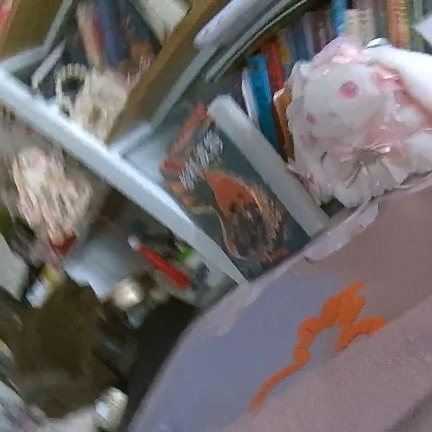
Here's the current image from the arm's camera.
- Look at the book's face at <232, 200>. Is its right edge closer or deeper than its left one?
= closer
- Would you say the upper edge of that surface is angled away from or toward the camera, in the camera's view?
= toward the camera
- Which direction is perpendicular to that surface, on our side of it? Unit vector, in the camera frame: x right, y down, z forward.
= [-0.67, 0.43, -0.60]
